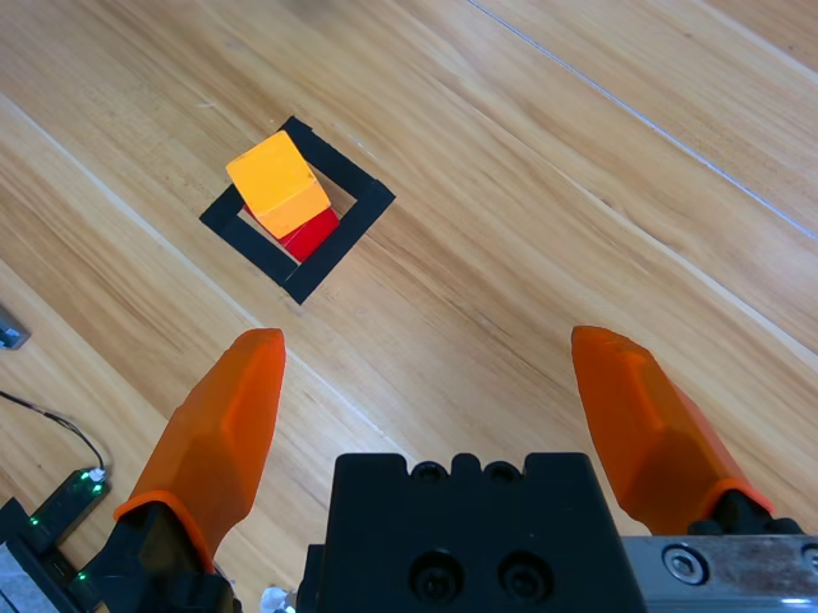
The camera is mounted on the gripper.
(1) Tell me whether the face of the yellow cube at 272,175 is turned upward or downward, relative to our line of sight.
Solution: Up.
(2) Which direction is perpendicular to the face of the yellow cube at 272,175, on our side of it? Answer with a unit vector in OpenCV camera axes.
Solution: [-0.06, -0.22, -0.97]
